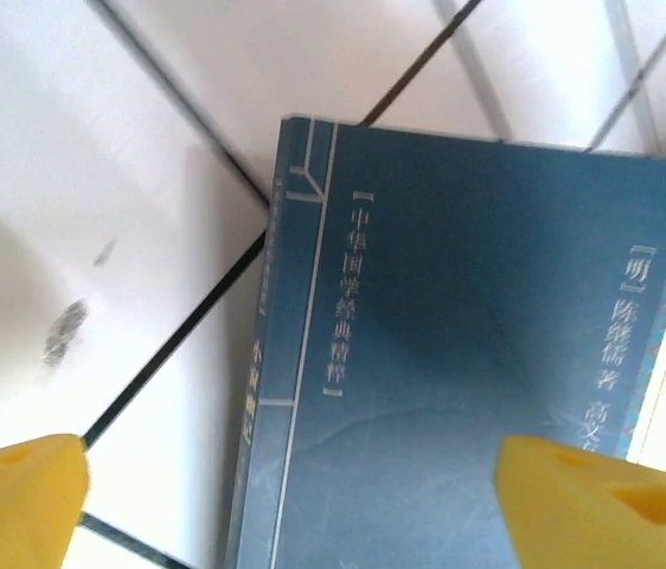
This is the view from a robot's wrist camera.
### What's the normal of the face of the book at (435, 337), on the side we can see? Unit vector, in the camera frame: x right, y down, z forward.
x=0.08, y=0.17, z=-0.98

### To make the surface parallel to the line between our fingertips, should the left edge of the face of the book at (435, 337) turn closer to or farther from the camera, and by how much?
turn it closer to the camera by 1 degree

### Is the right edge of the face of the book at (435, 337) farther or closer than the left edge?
farther

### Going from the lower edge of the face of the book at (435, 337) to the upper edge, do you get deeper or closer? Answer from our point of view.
closer

